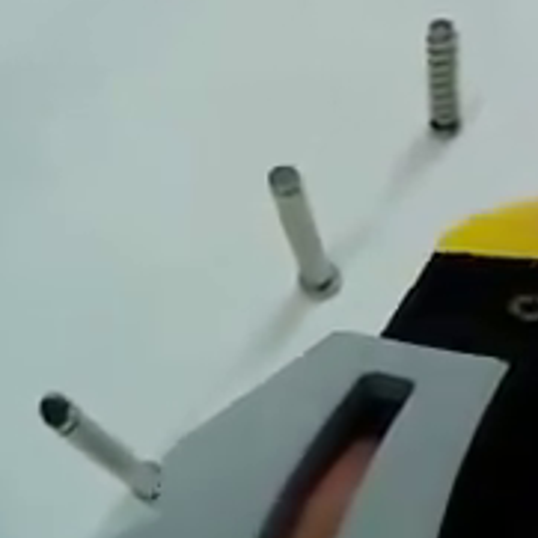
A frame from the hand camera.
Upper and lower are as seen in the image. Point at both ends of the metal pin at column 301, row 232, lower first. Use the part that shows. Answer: column 326, row 296 and column 280, row 166
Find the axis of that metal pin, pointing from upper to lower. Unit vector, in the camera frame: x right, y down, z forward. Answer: [0.24, 0.59, 0.77]
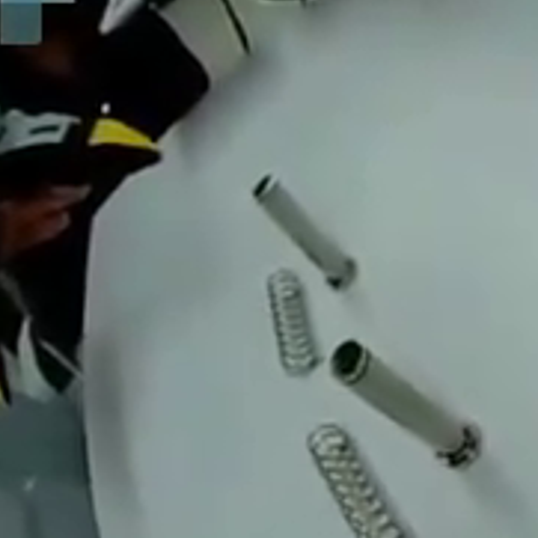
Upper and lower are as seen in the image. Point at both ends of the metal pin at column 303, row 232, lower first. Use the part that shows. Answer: column 350, row 281 and column 258, row 182
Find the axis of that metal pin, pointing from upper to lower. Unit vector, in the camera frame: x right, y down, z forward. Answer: [0.67, 0.57, 0.49]
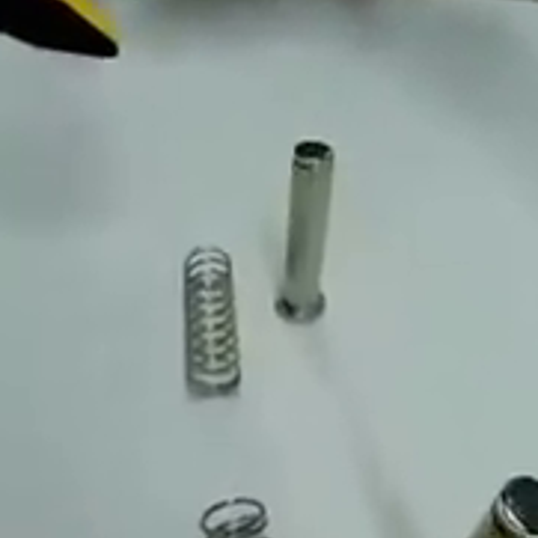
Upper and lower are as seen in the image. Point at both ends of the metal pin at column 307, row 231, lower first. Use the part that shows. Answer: column 297, row 321 and column 315, row 142
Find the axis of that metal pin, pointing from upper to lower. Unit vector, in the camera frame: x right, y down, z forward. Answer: [-0.04, 0.77, 0.64]
